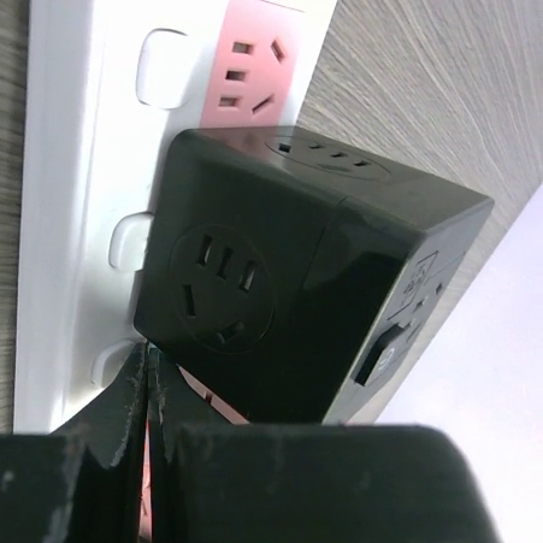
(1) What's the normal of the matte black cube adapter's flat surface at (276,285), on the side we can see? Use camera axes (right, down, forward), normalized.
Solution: (-0.54, 0.17, -0.82)
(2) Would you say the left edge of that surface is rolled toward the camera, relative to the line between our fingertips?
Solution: No
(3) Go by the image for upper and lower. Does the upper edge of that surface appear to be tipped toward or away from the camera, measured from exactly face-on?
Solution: Toward
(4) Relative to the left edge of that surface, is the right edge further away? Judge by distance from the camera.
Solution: No
